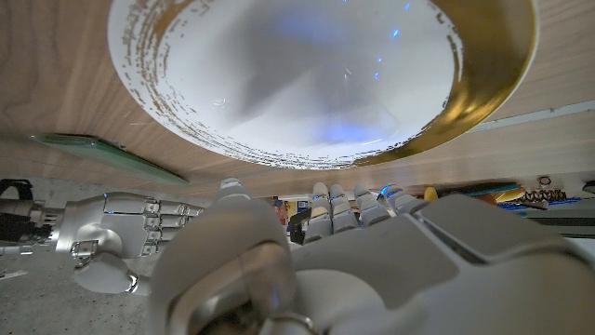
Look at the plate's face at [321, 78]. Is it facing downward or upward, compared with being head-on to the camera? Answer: down
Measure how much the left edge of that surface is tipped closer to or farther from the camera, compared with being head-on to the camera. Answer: 0 degrees
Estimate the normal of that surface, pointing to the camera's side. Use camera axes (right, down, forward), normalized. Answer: x=-0.04, y=0.96, z=-0.27
